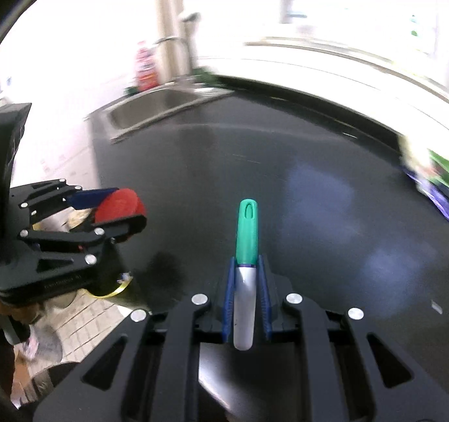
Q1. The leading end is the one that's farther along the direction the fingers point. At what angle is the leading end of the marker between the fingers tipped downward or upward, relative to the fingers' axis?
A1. 49 deg up

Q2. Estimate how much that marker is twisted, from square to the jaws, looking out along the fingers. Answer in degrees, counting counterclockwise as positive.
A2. -3

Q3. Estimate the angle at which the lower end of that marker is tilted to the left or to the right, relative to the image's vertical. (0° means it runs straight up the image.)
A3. 2 deg left

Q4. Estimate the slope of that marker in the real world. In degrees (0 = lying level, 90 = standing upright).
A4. 14 deg

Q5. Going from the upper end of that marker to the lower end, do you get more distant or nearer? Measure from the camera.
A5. nearer

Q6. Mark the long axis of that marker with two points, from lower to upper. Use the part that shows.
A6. (243, 350) and (249, 199)

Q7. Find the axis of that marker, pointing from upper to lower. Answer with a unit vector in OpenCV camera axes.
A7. [-0.09, 0.90, -0.44]

